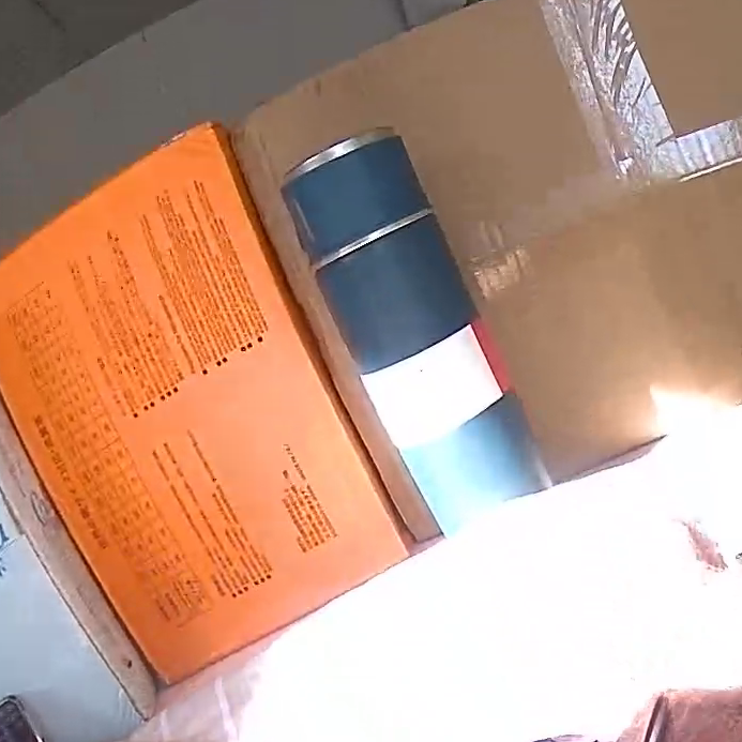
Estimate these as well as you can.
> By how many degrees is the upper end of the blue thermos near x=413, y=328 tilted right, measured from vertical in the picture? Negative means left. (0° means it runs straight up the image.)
-24
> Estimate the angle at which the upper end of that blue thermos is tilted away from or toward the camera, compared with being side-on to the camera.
6° toward the camera
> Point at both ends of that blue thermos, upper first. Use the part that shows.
x=335, y=143 and x=501, y=511
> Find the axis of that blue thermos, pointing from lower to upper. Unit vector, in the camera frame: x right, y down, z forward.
(-0.45, -0.89, -0.12)
